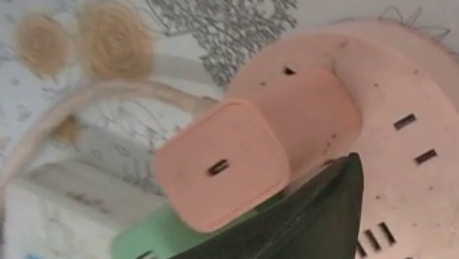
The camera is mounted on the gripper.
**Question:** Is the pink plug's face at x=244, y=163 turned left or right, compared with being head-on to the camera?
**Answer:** Left

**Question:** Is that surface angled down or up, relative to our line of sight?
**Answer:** Down

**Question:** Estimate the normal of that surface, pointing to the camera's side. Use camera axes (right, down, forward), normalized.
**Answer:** x=-0.61, y=0.24, z=-0.76

